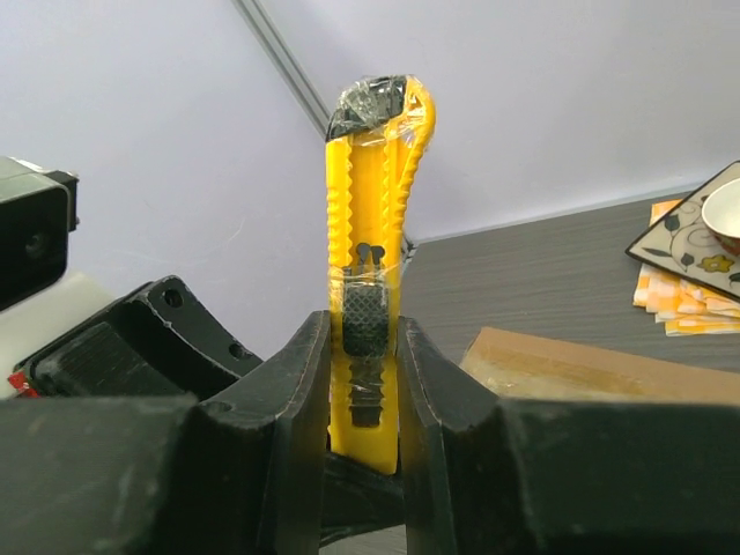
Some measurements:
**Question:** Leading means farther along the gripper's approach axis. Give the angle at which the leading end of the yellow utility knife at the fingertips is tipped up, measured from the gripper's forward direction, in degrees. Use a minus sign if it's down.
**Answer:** 47

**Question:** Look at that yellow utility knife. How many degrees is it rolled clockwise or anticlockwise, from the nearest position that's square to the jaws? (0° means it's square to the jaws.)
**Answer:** Clockwise by 1 degree.

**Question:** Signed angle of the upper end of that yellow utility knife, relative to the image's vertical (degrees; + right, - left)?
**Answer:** 1

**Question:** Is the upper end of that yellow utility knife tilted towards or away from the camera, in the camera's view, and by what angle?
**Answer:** Towards by 8 degrees.

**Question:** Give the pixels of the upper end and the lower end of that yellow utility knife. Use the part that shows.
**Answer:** (372, 74) and (363, 472)

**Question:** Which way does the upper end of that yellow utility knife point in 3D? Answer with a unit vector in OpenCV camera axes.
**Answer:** [0.02, -0.99, -0.12]

